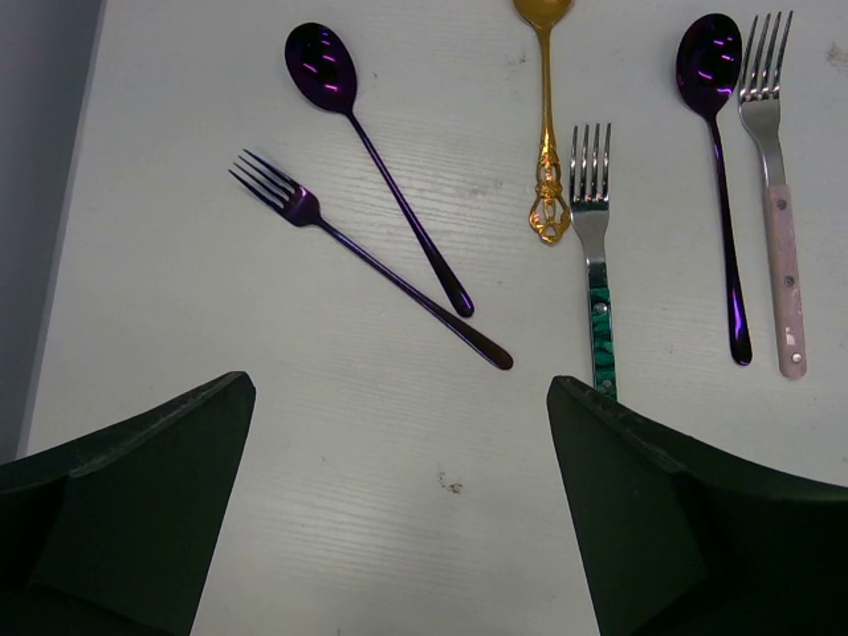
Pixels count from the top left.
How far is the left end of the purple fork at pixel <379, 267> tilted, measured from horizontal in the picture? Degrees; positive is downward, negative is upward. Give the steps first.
Ends: left <236, 160>; right <511, 366>
Result: -37
